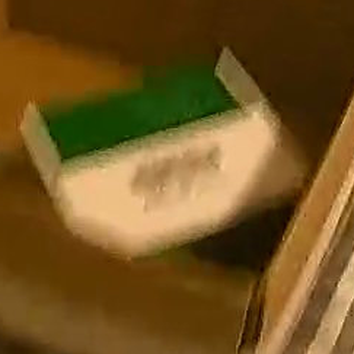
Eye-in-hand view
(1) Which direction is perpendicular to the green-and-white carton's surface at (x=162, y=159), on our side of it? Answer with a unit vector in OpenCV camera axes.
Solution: [0.04, -0.61, -0.79]
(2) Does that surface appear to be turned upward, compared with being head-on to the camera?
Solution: yes
